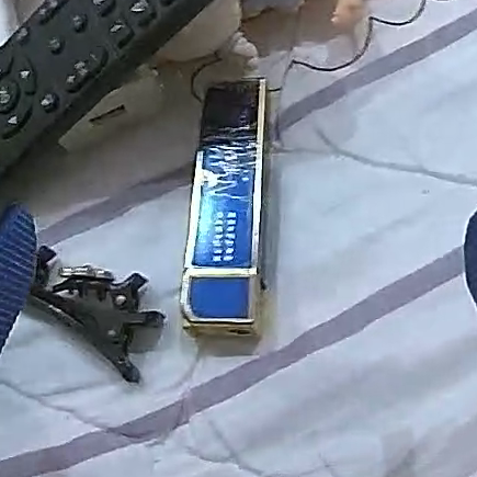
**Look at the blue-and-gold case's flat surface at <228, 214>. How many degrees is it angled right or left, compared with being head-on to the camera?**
left by 10 degrees

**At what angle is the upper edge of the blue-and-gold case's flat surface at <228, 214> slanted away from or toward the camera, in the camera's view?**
away by 24 degrees

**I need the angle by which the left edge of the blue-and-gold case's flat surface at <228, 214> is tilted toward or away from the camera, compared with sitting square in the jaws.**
away by 8 degrees

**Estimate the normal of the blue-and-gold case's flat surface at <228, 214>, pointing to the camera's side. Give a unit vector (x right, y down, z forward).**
[-0.15, -0.37, -0.92]

